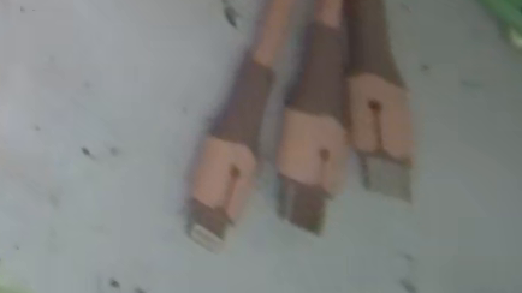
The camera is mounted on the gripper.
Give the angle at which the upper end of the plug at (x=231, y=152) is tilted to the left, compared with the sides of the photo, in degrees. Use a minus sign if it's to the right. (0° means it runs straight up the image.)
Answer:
-18
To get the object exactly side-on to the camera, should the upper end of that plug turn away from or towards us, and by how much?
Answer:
Turn it 2 deg towards us
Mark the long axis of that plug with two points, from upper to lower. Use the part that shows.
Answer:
(x=259, y=61) and (x=201, y=245)
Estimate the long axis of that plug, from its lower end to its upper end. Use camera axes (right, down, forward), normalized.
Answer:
x=0.38, y=-0.92, z=0.06
